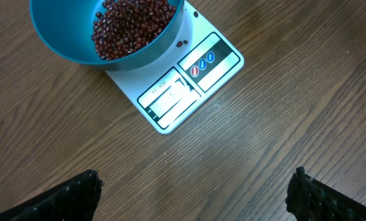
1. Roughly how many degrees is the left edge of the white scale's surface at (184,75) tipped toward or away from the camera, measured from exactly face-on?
Away by 5°
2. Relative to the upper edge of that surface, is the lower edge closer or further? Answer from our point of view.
Closer
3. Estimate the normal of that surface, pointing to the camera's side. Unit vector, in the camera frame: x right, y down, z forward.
[-0.09, -0.10, -0.99]
